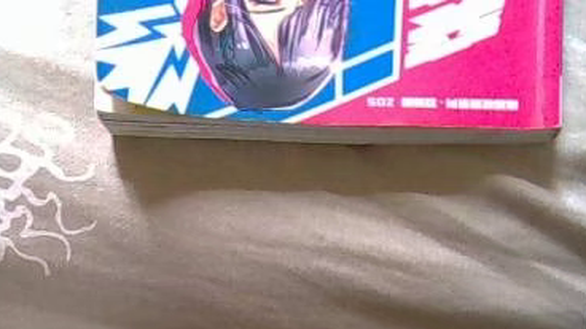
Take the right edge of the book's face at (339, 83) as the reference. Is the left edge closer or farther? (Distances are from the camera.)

Closer

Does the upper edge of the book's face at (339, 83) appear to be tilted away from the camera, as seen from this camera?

Yes

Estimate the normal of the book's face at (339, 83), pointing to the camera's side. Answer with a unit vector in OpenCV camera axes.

x=0.13, y=-0.25, z=-0.96

